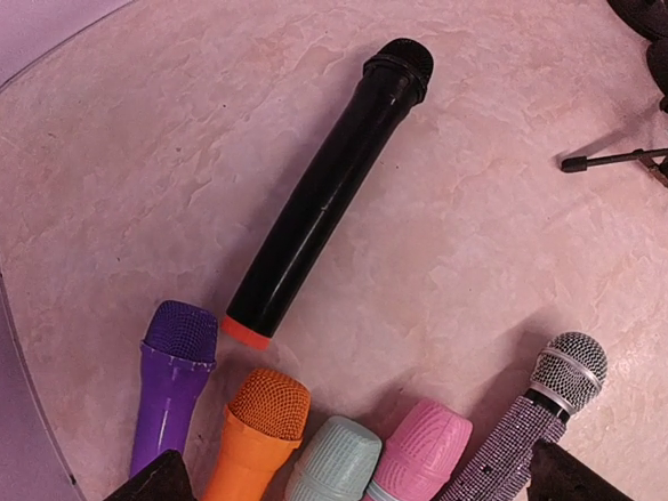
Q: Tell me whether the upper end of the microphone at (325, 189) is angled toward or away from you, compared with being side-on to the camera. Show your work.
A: Ends: upper (418, 43); lower (239, 340)
Axis, lower to upper (right, down, forward): [0.49, -0.86, 0.15]
Result: away from me
